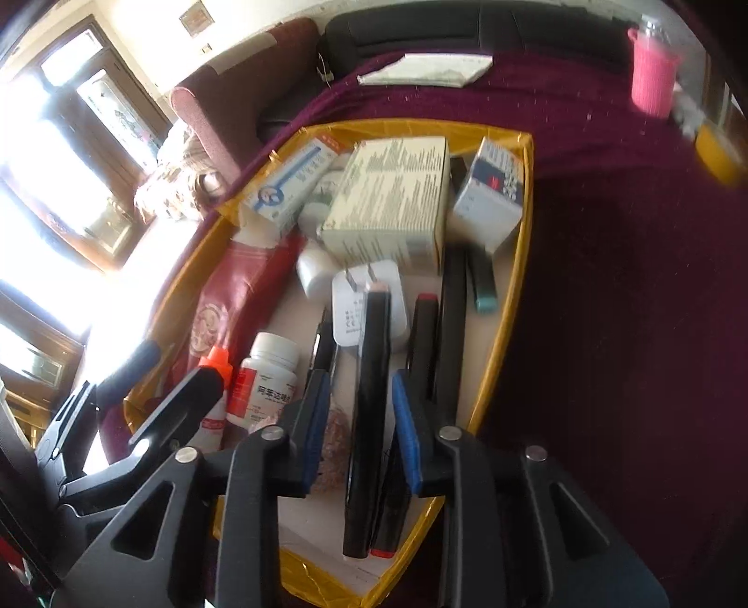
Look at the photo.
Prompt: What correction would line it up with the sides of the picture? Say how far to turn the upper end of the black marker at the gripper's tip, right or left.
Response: turn it left by 5°

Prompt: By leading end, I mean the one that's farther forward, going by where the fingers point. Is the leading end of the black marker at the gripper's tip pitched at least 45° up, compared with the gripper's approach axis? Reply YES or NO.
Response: YES

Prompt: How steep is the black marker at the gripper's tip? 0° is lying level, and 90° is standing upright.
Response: 7°

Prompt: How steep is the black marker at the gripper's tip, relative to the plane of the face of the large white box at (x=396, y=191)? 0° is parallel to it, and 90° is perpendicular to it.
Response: 7°

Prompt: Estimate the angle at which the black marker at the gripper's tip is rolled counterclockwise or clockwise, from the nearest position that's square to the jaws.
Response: clockwise by 6°

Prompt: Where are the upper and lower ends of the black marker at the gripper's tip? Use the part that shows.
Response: (x=380, y=286) and (x=354, y=558)

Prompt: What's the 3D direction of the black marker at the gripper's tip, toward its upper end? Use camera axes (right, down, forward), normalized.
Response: [0.07, -0.94, 0.32]

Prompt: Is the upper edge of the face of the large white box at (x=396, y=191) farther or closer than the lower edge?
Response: farther

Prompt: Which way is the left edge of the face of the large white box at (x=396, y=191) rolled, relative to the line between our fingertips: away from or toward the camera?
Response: away

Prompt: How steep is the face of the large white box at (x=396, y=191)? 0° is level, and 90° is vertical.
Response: 2°

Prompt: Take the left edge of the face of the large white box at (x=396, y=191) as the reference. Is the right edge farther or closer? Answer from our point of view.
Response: closer

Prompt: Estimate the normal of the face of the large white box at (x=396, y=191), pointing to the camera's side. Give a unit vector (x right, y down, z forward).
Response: [-0.25, -0.44, -0.86]

